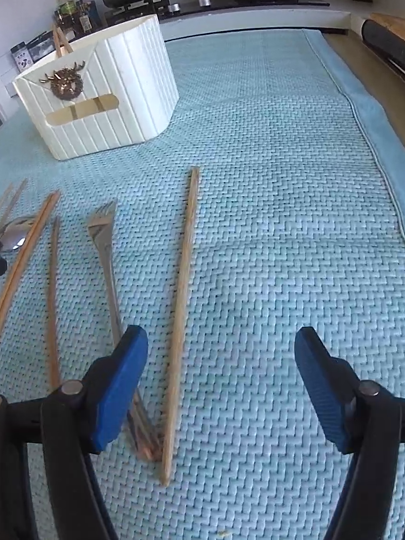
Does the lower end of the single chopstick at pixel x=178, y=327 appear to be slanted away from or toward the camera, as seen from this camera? toward
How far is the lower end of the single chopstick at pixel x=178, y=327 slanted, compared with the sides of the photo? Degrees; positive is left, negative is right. 5
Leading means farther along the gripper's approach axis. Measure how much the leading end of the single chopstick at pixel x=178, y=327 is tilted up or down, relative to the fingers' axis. 41 degrees up
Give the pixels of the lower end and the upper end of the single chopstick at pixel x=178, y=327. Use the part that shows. x=168, y=486 and x=197, y=166
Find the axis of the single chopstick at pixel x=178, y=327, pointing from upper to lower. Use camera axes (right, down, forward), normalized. x=-0.06, y=0.86, z=-0.51
